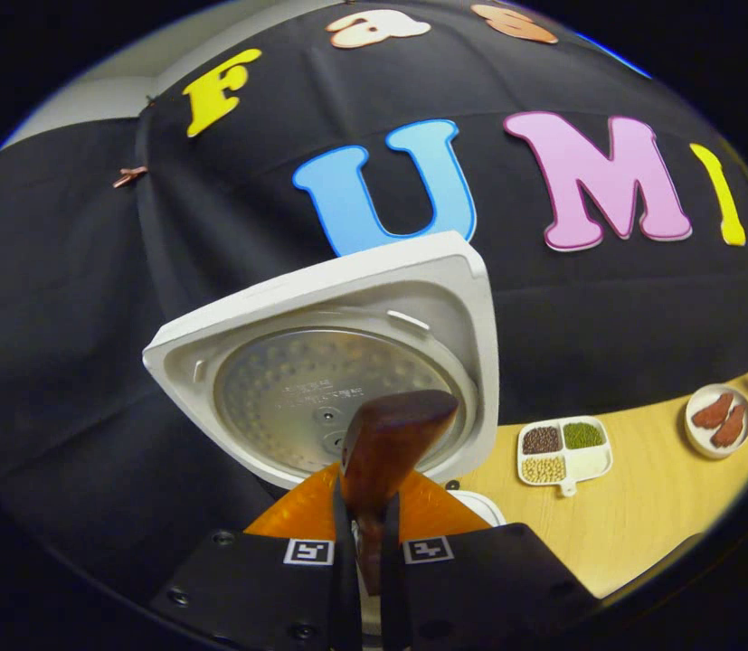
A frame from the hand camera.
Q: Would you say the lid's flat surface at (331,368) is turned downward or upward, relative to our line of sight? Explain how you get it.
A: Normal (right, down, forward): (-0.07, 0.43, -0.90)
Result: Down.
